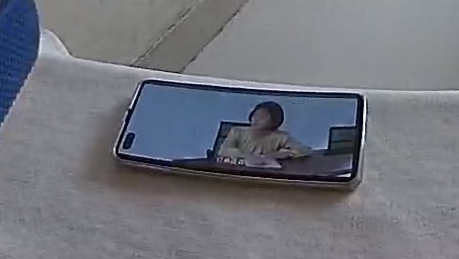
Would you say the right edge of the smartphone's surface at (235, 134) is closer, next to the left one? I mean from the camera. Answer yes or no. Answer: yes
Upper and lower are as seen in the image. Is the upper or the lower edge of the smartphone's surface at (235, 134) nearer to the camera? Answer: the lower edge
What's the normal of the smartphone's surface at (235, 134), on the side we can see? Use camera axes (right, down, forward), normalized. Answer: (-0.15, -0.57, -0.81)
